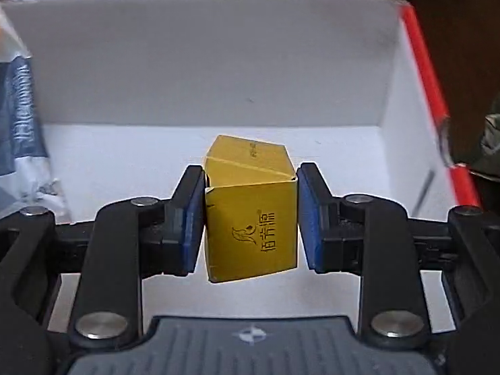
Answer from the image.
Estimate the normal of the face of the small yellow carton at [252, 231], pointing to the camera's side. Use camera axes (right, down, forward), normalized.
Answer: [0.21, 0.35, -0.91]
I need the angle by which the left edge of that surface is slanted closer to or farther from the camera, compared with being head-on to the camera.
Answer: Closer by 14 deg.
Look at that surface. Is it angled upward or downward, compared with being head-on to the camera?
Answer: Down.
